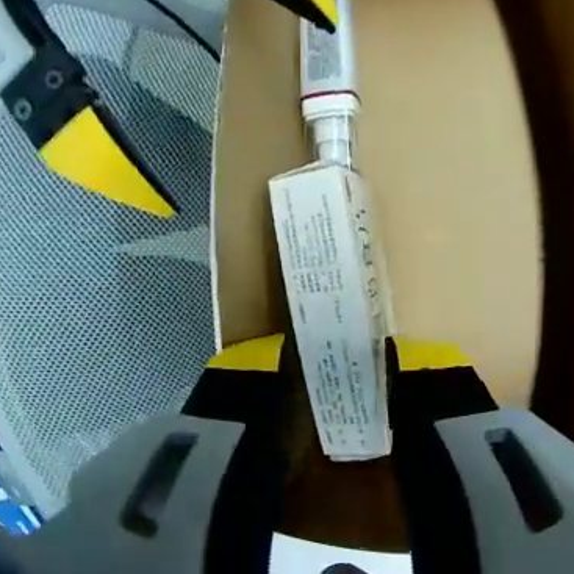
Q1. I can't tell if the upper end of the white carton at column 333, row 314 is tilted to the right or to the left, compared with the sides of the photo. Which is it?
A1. left

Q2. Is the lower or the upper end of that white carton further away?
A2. lower

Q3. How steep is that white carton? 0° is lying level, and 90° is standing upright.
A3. 0°

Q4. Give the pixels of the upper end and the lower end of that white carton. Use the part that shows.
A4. column 307, row 164 and column 362, row 460

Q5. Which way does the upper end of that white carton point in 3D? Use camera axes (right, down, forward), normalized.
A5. [-0.17, -0.98, -0.09]

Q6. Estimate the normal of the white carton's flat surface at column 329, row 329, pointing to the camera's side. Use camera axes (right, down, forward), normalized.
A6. [-0.37, 0.16, -0.91]

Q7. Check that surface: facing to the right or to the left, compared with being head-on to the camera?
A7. left

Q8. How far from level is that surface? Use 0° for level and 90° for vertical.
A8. 3°

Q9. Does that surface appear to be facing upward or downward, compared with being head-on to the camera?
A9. down

